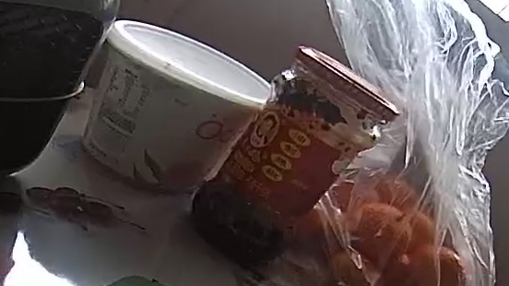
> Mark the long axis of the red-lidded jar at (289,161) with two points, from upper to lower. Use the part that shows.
(366,81) and (214,246)
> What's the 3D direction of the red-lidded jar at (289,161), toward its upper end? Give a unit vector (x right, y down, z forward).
(0.58, -0.76, -0.28)
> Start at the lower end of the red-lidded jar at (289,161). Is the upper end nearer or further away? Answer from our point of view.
Nearer.
